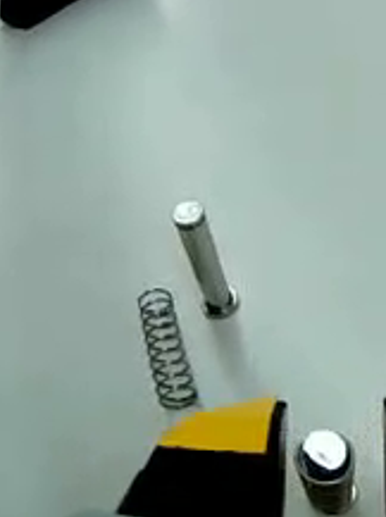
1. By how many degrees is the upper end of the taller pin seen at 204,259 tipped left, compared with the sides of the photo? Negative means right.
20
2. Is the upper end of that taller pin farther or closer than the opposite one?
Closer
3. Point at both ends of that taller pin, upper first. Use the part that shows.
183,202 and 226,316
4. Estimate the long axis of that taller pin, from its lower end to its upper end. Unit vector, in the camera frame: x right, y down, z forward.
(-0.24, -0.62, -0.75)
